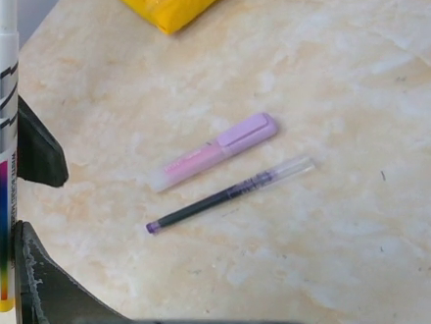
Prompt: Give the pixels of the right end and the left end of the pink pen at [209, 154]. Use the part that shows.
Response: [274, 120] and [152, 184]

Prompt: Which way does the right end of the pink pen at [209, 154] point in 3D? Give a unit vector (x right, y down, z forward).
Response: (0.87, -0.48, -0.14)

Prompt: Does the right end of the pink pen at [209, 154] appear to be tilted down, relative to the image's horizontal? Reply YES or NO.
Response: NO

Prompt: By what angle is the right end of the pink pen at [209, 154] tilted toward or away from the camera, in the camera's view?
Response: Toward the camera by 8°

